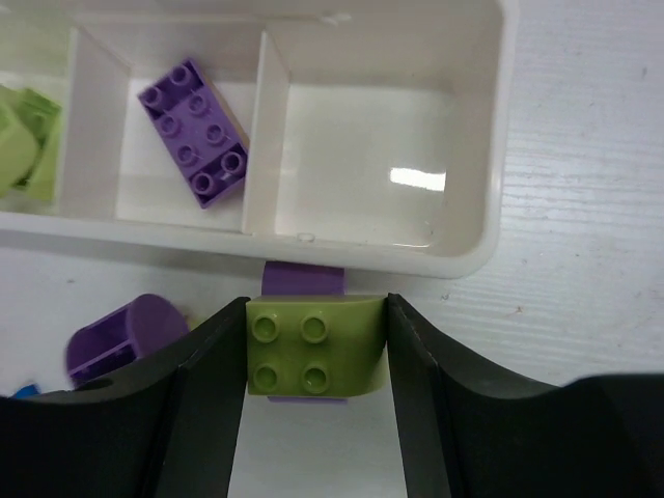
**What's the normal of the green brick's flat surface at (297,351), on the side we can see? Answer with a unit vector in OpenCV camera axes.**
x=-0.02, y=-0.01, z=-1.00

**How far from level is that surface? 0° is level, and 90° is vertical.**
7°

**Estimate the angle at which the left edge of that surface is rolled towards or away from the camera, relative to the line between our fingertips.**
1° away

